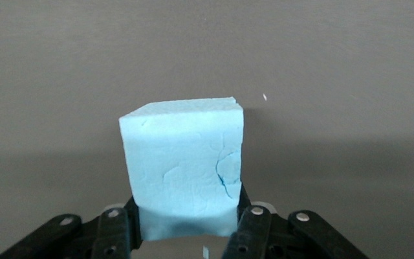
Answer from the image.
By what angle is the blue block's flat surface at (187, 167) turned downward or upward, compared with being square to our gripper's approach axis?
Downward by 6 deg
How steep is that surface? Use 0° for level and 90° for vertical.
8 deg
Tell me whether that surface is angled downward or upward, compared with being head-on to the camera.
Downward
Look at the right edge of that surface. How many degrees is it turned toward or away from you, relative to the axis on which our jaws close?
0 deg
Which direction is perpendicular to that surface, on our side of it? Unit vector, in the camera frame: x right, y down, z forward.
[-0.01, 0.29, -0.96]
